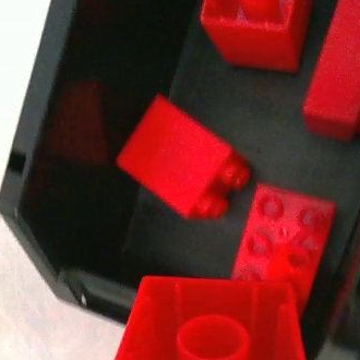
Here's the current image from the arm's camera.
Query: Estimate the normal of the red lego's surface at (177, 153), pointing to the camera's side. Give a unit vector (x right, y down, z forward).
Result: (-0.31, -0.11, -0.95)
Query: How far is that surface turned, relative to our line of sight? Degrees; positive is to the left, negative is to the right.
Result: 19
